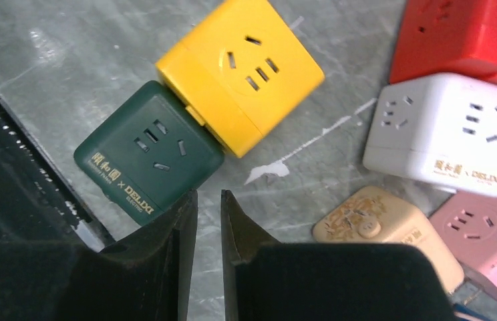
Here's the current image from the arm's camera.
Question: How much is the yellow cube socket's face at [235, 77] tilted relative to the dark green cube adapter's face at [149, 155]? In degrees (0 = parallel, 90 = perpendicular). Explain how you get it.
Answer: Normal (right, down, forward): x=0.18, y=0.06, z=-0.98
Other normal: x=0.13, y=0.17, z=-0.98
Result: 7°

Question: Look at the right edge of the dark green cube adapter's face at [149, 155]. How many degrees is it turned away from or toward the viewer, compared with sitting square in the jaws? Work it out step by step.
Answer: Normal (right, down, forward): x=0.13, y=0.17, z=-0.98
Line between the fingertips: x=1.00, y=0.00, z=0.09
Result: Away from the viewer by 2°

